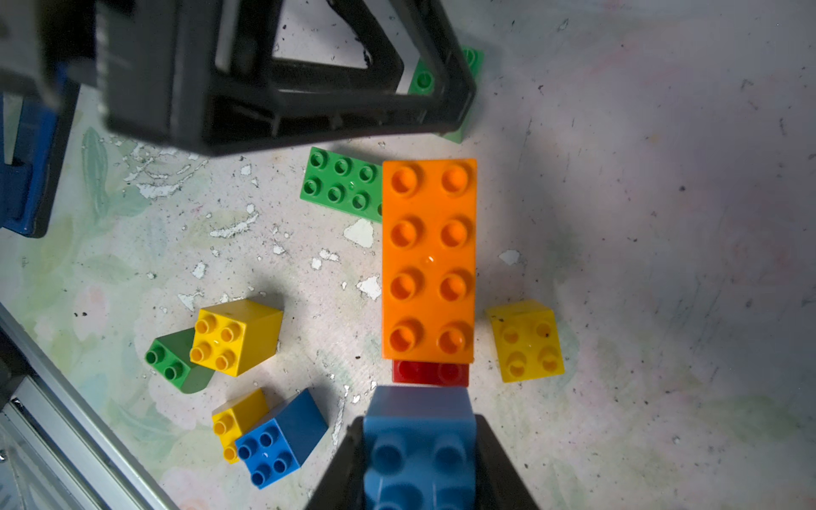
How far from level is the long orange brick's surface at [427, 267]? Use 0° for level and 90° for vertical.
3°
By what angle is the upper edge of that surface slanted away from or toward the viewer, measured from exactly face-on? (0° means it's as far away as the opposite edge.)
3° toward
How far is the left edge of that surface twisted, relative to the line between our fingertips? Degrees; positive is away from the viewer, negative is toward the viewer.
4
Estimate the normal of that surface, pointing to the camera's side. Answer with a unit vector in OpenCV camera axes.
x=-0.08, y=0.02, z=-1.00
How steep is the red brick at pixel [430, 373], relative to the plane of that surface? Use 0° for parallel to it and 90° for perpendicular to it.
5°
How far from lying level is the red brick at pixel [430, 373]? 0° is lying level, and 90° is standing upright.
8°
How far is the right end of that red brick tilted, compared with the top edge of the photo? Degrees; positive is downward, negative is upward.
7
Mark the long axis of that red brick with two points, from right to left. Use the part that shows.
[469, 377] and [391, 368]
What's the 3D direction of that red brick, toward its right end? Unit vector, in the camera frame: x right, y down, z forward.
x=0.99, y=0.11, z=0.01
